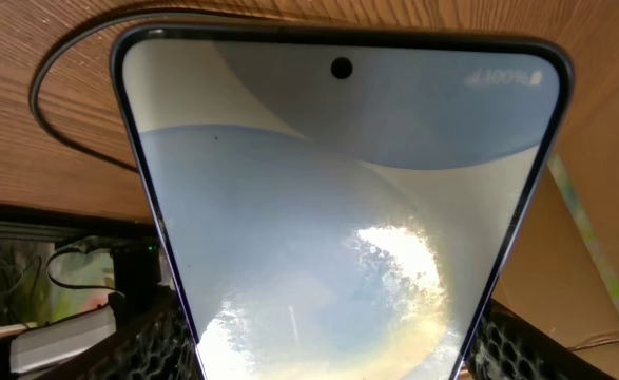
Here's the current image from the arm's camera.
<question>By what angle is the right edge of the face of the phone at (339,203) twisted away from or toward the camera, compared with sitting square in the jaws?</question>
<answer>0°</answer>
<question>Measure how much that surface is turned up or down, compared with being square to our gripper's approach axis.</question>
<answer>4° down</answer>
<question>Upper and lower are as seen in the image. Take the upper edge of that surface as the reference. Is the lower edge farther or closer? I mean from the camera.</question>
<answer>farther</answer>
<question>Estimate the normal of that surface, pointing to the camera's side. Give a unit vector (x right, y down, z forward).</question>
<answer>[-0.08, 0.50, -0.86]</answer>
